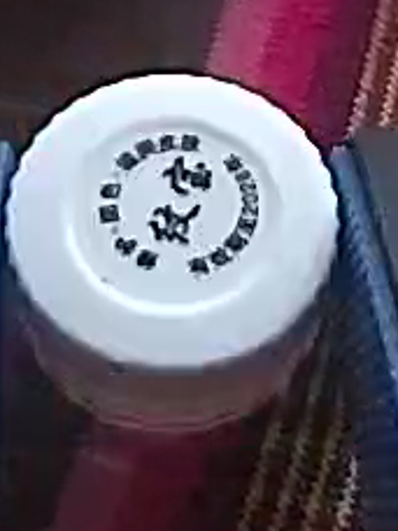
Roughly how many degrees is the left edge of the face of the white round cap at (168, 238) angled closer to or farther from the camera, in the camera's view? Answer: farther by 3 deg
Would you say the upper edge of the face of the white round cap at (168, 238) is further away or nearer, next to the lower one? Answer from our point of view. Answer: further away
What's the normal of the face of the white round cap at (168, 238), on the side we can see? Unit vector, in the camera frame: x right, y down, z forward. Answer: x=-0.03, y=-0.33, z=-0.94
